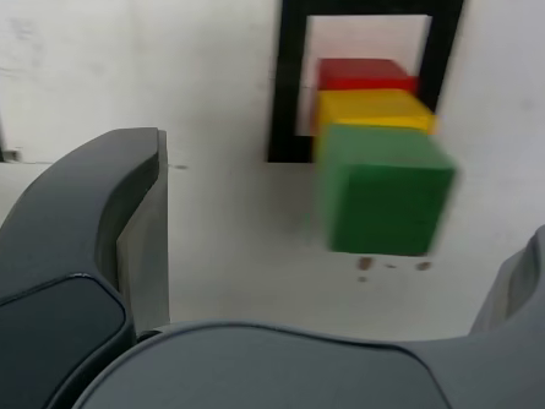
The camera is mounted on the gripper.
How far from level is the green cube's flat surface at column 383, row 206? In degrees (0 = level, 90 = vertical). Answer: 6°
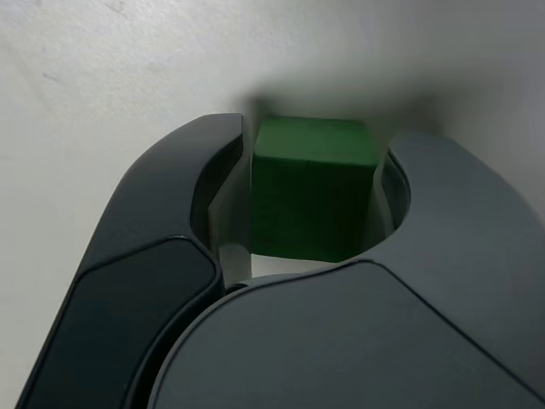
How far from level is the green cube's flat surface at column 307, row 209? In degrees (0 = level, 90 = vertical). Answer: 6°
